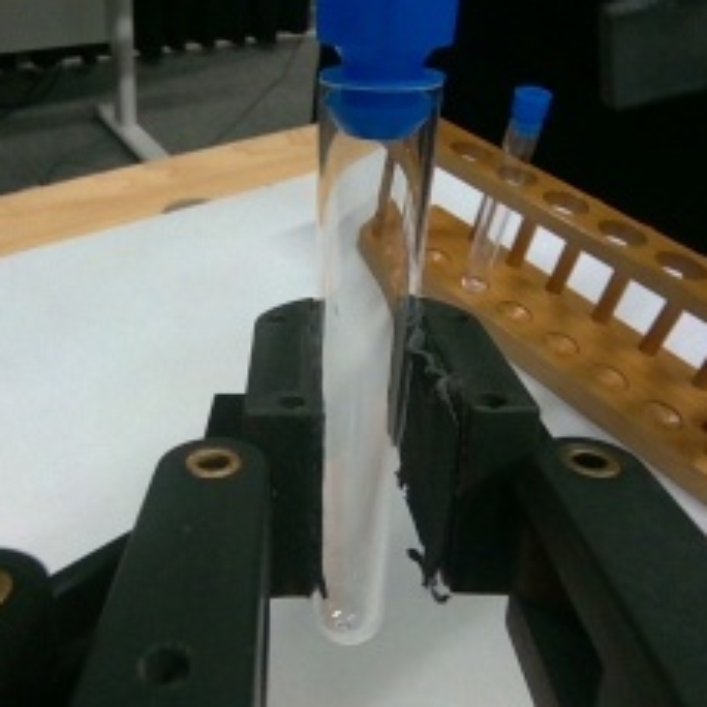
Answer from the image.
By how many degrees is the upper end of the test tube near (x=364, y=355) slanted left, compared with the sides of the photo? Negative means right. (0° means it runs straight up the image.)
-3
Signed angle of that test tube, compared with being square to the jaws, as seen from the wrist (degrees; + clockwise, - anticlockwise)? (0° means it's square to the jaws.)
0
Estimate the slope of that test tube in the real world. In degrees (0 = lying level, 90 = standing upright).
77 degrees
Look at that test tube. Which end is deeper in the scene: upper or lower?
The lower end
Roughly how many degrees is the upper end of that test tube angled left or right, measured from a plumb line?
Left by 10 degrees
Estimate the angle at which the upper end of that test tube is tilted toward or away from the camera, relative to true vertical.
Away from the camera by 9 degrees
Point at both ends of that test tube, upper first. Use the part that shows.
(x=379, y=70) and (x=348, y=644)
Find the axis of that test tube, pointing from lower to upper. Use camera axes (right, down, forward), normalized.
[0.04, -0.85, -0.52]
